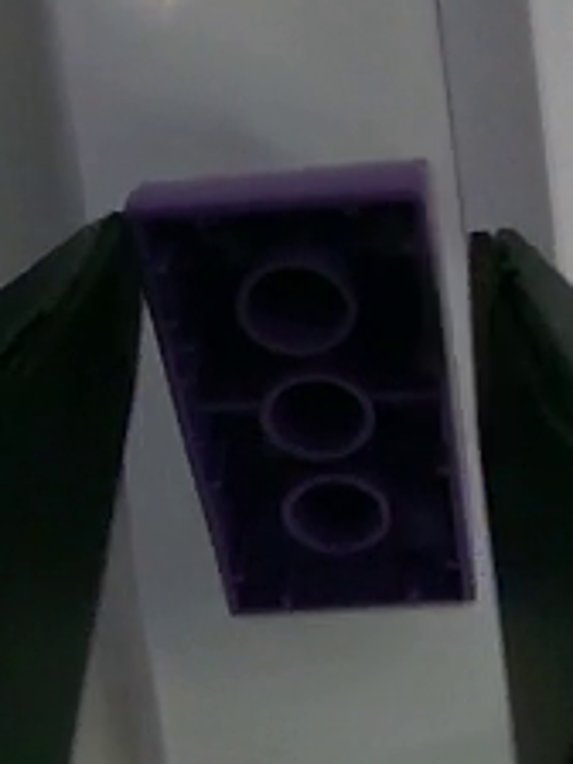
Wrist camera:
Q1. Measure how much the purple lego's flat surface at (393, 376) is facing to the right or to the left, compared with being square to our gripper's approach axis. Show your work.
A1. Normal (right, down, forward): [-0.08, 0.58, -0.81]
Fingers: [0.04, -0.89, 0.46]
Result: Left by 2°

